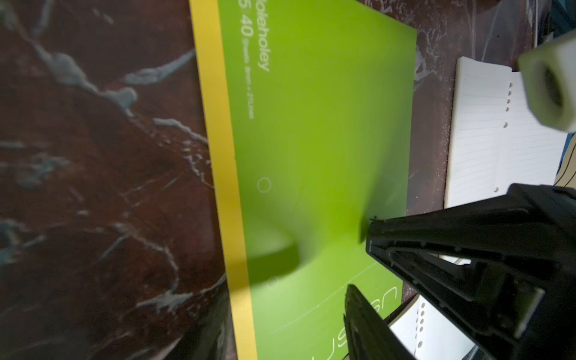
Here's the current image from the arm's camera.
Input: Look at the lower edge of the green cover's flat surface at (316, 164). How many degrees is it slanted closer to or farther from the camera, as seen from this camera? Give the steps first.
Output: Normal (right, down, forward): [0.53, 0.14, -0.84]
Result: Farther by 6 deg
